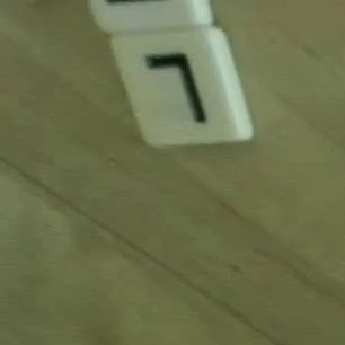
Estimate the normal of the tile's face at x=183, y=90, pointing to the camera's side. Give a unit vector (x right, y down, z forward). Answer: [-0.54, 0.18, -0.82]
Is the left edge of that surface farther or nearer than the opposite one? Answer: farther
